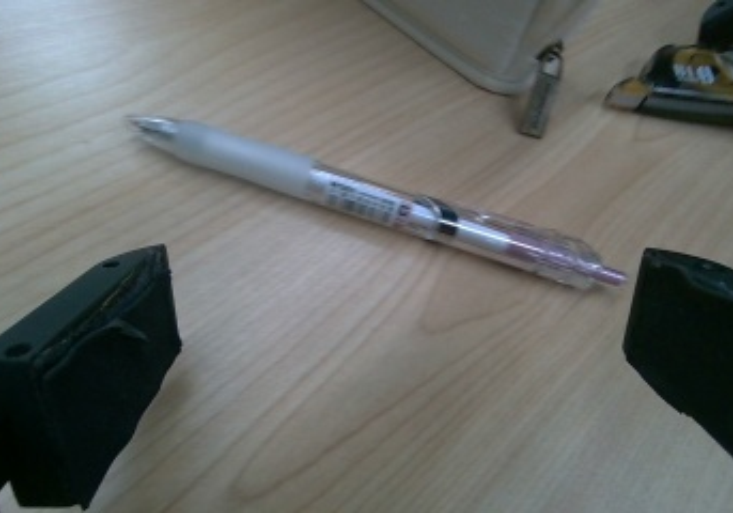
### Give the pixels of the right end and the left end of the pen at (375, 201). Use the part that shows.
(625, 281) and (128, 123)

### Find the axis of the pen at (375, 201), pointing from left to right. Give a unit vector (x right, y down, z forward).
(0.95, 0.29, 0.09)

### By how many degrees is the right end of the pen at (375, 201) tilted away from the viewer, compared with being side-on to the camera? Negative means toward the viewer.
5

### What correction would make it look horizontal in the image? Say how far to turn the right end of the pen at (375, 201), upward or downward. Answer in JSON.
{"turn": "up", "degrees": 18}

